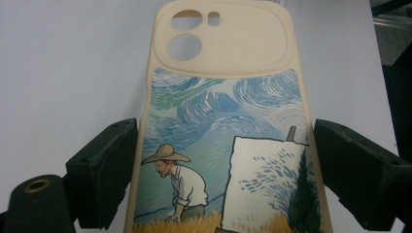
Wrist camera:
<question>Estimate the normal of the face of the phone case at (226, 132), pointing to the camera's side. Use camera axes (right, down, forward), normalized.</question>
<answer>x=0.01, y=-0.40, z=-0.92</answer>
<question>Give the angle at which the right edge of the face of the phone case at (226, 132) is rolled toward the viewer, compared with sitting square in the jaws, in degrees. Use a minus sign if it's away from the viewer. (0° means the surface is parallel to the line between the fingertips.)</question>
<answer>0</answer>
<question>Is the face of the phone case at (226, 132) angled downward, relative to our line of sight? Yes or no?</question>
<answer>No.</answer>
